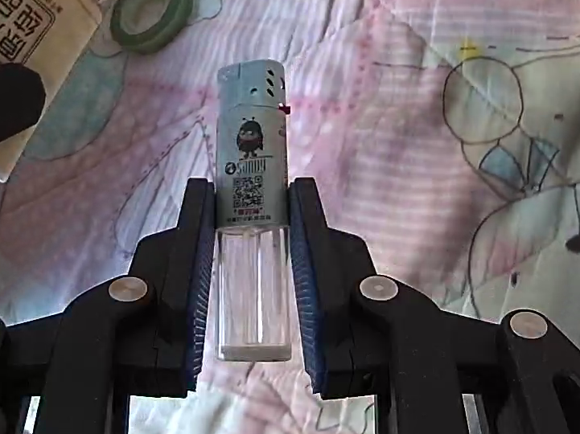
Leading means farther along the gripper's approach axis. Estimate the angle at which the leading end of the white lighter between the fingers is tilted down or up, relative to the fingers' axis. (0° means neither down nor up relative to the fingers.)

45 deg up

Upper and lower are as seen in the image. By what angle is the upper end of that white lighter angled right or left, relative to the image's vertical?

1 deg right

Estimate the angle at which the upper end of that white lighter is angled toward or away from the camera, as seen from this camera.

14 deg away

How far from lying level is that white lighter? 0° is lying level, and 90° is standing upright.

1 deg

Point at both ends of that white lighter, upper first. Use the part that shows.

x=254, y=60 and x=248, y=360

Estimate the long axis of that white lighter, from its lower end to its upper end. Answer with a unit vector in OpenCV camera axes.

[-0.01, -0.98, 0.22]

